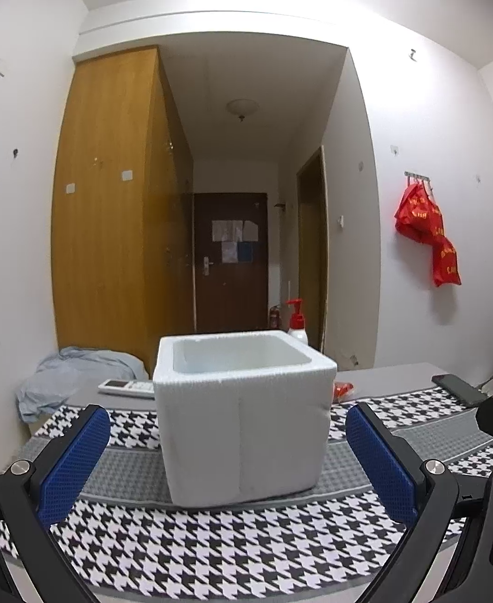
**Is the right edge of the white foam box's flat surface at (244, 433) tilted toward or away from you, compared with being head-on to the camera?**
Away.

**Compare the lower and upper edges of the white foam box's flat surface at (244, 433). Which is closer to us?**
Upper.

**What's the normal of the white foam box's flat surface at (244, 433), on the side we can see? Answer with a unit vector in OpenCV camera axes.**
(0.25, 0.11, -0.96)

